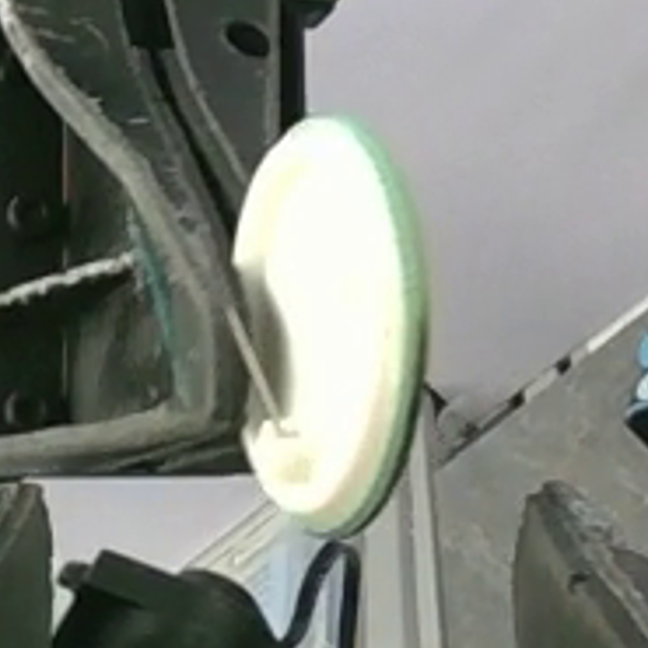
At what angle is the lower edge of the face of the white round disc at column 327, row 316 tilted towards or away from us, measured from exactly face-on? towards by 6 degrees
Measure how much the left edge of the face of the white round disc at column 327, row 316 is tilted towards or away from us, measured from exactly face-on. away by 64 degrees
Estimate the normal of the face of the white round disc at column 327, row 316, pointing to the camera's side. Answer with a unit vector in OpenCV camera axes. (-0.90, -0.04, -0.44)
